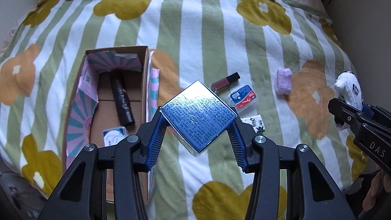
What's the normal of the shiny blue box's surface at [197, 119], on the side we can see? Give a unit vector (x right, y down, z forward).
[-0.03, -0.33, -0.95]
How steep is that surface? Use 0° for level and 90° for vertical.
11 degrees.
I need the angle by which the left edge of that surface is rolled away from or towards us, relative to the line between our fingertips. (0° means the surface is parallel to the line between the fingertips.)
2 degrees away from us.
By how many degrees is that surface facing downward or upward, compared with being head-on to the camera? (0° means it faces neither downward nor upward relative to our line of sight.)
15 degrees upward.
